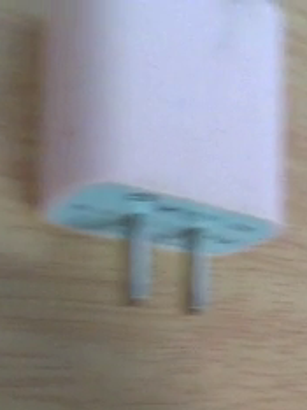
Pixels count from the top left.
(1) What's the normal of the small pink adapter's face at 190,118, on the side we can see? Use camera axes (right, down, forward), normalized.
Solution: [0.47, -0.29, -0.83]
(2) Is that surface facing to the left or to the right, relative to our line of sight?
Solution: right
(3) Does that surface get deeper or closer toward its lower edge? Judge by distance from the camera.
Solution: closer
